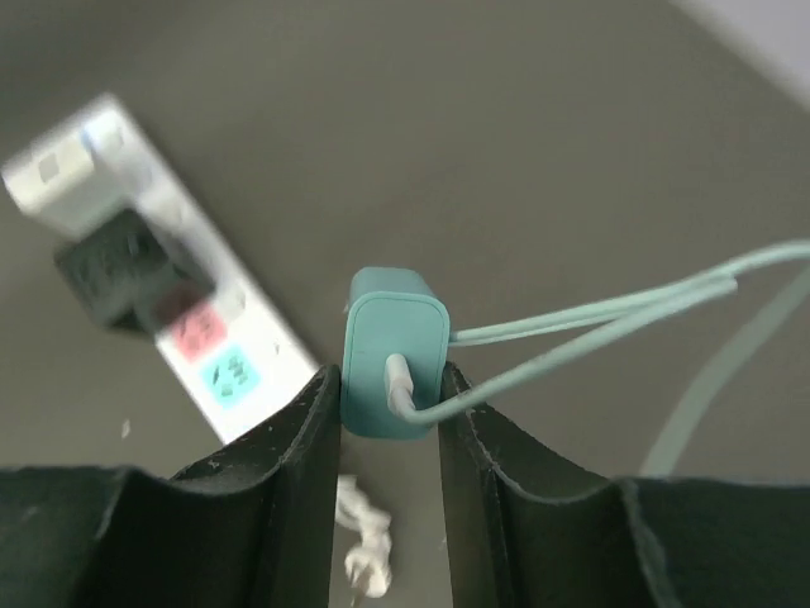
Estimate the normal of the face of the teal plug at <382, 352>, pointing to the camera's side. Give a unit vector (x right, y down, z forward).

[0.06, 0.26, -0.96]

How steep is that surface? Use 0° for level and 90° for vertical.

30°

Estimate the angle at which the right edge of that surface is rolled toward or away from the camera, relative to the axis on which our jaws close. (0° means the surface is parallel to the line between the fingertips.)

away by 3°

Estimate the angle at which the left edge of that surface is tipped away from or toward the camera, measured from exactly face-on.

toward by 1°

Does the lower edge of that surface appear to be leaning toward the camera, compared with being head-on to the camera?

no

